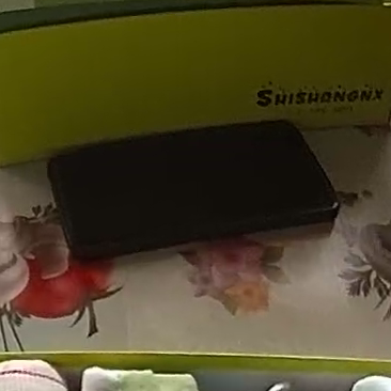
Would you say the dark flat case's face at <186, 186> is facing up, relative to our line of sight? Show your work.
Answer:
Normal (right, down, forward): [0.08, -0.66, -0.74]
Result: Yes
